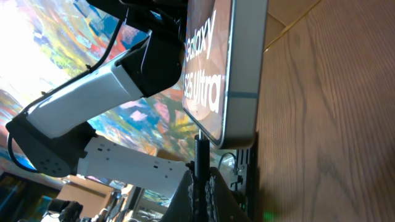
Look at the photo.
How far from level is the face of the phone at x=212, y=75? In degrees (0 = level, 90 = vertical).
25°.
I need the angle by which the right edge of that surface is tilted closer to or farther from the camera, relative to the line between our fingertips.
79° closer.
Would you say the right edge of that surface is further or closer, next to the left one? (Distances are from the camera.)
Closer.
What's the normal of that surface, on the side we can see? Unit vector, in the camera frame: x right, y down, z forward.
x=-0.98, y=-0.04, z=-0.20
